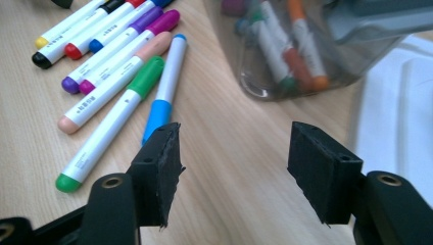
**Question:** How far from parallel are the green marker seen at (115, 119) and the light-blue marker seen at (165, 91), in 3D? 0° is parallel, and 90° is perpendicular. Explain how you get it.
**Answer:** Ends: lower (61, 191); upper (162, 58)
Axis, upper to lower (right, down, forward): x=-0.39, y=0.79, z=-0.48
Other ends: upper (182, 34); lower (148, 146)
Other axis, lower to upper: x=0.11, y=-0.84, z=0.53
Result: 16°

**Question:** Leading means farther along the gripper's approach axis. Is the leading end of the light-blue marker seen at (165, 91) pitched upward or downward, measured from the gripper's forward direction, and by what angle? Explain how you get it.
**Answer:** Ends: upper (182, 34); lower (148, 146)
Axis, lower to upper (right, down, forward): x=0.11, y=-0.84, z=0.53
Fingers: x=-0.01, y=-0.29, z=0.96
Result: 41° up

